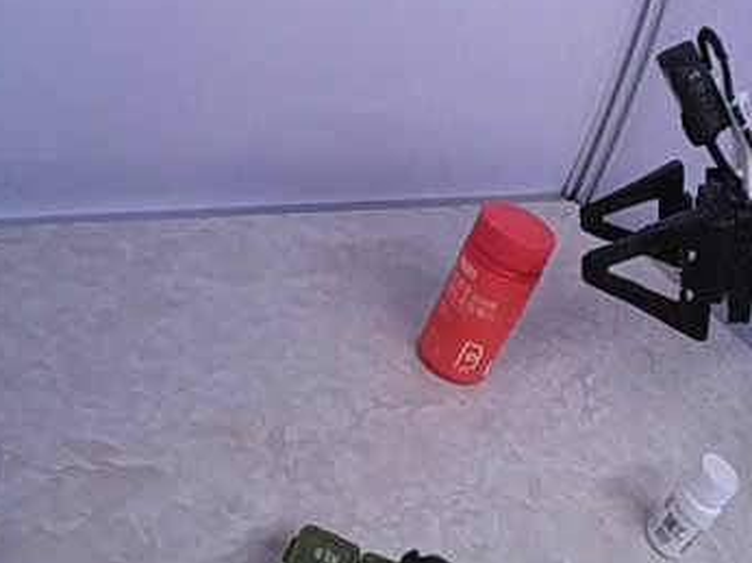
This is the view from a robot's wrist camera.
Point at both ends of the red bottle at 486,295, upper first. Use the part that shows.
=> 523,210 and 445,378
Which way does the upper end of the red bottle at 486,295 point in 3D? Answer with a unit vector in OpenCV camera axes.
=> (0.34, -0.82, -0.46)
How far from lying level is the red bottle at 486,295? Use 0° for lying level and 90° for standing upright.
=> 89 deg
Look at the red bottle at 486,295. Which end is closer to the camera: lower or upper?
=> The upper end
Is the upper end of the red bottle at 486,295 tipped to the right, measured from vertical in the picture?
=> Yep
